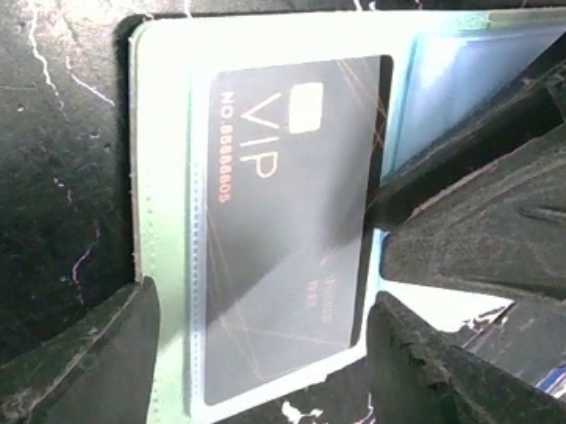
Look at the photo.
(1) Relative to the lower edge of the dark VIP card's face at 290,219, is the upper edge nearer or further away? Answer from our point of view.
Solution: Nearer
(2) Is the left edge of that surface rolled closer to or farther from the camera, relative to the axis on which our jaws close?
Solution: Closer to the camera
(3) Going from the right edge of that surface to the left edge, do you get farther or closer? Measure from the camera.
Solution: Closer
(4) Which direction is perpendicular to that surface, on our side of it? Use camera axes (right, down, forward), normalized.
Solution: x=0.59, y=0.36, z=-0.72
